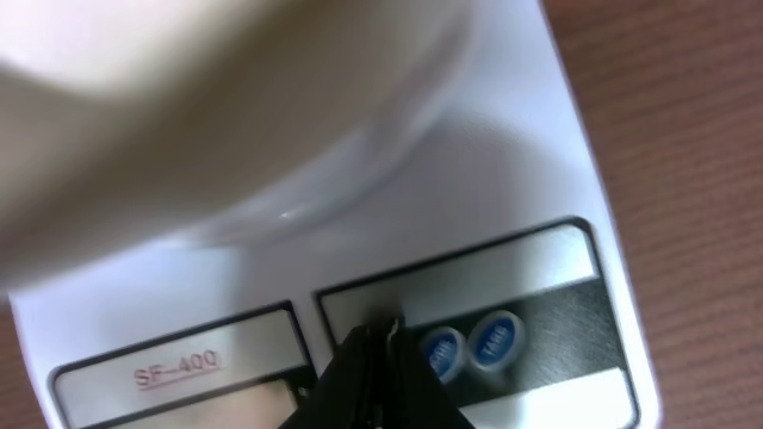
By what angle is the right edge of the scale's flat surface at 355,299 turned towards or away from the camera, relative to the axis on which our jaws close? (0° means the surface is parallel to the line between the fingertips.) towards by 3 deg
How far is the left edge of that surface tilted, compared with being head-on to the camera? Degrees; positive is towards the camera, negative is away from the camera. -7
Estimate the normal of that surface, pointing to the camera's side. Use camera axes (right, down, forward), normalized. [-0.05, 0.07, -1.00]
